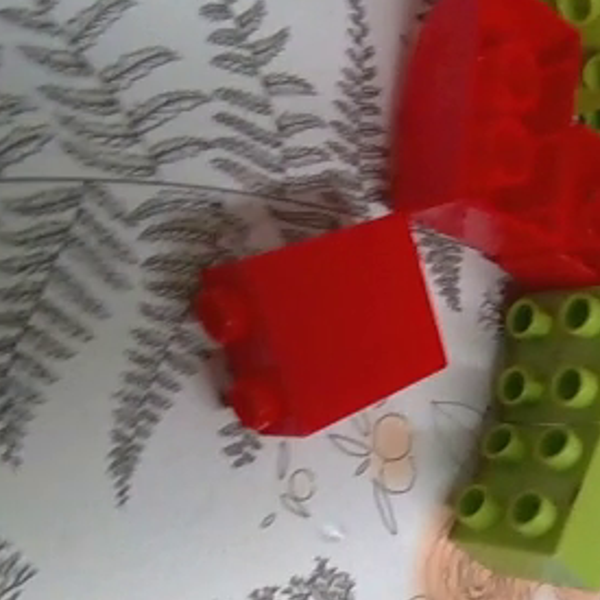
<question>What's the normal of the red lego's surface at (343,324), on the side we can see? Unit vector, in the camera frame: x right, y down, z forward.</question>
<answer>[0.55, -0.11, -0.83]</answer>
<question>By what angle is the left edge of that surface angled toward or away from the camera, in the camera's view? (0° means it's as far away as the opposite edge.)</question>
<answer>36° toward the camera</answer>
